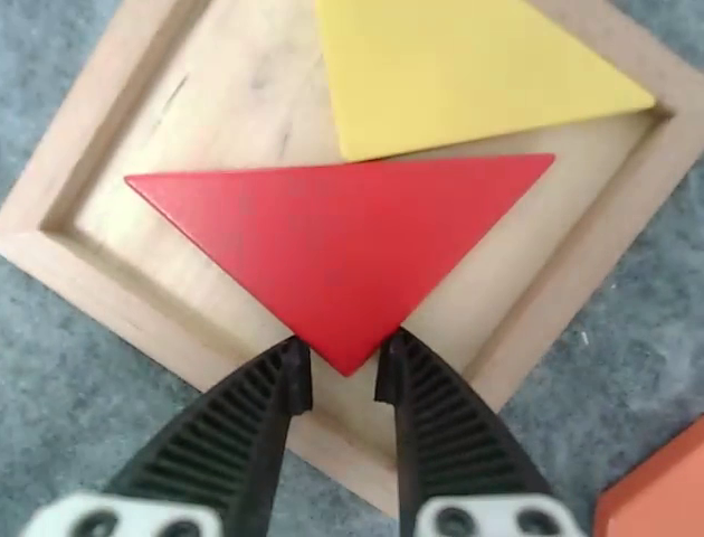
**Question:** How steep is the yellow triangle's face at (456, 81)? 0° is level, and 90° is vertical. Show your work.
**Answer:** Normal (right, down, forward): (-0.08, 0.13, -0.99)
Up: (-0.05, 0.14, -0.99)
Result: 2°.

